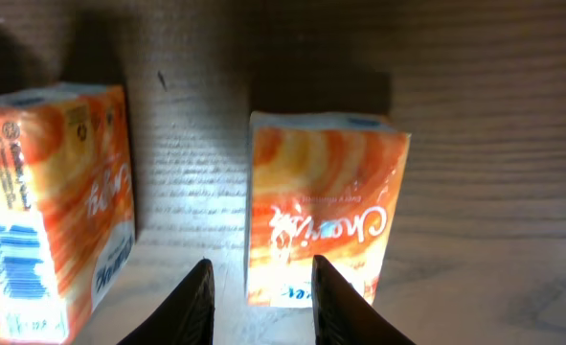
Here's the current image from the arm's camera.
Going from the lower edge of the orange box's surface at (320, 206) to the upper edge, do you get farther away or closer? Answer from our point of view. Closer
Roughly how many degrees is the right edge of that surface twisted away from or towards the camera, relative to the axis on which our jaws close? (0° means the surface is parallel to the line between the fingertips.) Away from the camera by 1 deg
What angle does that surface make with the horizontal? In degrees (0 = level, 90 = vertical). 3 deg
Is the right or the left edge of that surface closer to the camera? The left edge
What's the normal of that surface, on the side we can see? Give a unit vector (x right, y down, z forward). (0.09, 0.33, -0.94)
